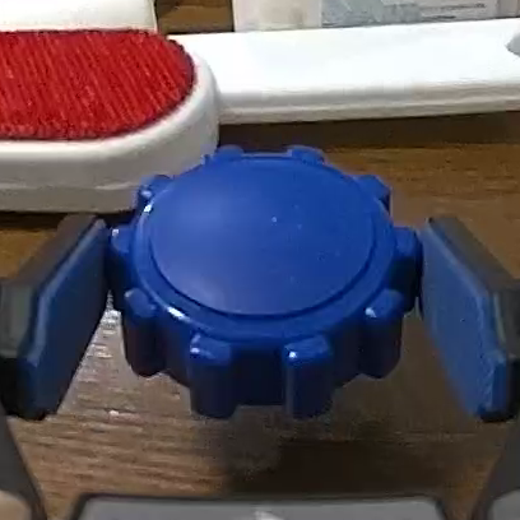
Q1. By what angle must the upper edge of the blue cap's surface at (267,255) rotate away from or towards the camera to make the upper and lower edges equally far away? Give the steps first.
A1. Normal (right, down, forward): (-0.01, -0.61, -0.79)
Result: turn it 38° towards the camera

